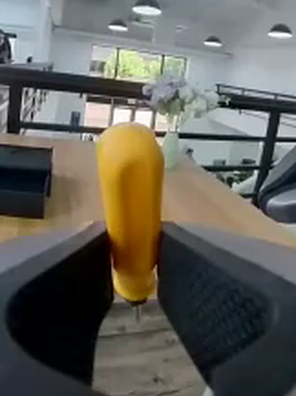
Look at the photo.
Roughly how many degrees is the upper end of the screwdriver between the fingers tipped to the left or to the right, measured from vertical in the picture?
2 deg to the left.
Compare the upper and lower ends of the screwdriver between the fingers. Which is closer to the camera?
The upper end.
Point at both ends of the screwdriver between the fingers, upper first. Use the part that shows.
(x=130, y=122) and (x=136, y=305)
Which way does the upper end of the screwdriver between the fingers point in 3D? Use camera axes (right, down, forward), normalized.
[0.00, -0.75, -0.66]
